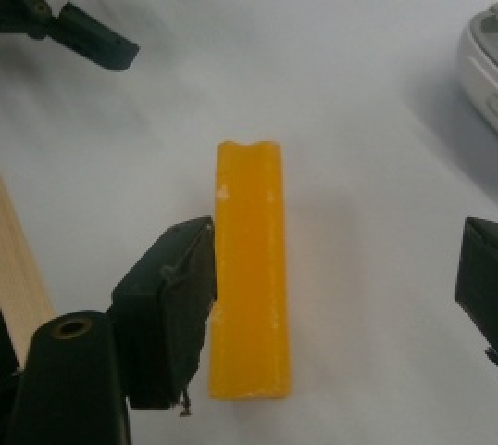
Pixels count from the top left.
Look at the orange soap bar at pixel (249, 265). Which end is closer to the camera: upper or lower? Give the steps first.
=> Ends: lower (253, 397); upper (246, 141)
Axis, upper to lower (right, down, forward): [0.02, 0.91, -0.41]
Result: the lower end
